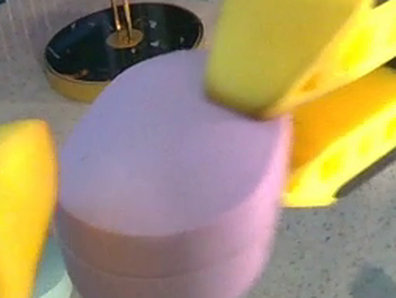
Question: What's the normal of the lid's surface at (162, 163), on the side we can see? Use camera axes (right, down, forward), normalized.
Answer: [0.00, -0.75, -0.67]

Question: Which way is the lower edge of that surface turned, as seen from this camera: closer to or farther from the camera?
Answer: Closer

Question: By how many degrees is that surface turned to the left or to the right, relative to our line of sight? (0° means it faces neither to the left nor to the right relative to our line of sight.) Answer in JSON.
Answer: {"direction": "left", "degrees": 3}

